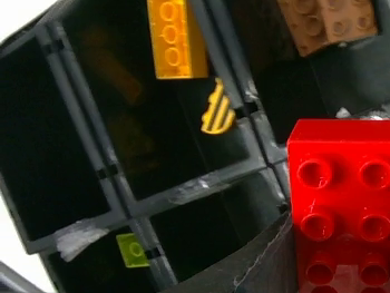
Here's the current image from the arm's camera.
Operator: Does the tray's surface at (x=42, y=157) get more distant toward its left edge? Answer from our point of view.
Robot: no
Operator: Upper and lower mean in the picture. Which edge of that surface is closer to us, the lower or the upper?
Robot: the lower edge
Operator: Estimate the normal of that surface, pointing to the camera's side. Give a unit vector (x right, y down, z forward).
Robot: [0.66, -0.32, -0.68]
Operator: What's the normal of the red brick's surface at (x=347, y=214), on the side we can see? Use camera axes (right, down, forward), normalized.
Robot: [-0.38, 0.35, -0.86]
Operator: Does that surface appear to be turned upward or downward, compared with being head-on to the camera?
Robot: down
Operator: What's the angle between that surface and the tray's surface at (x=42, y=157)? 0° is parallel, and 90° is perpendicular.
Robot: 77 deg
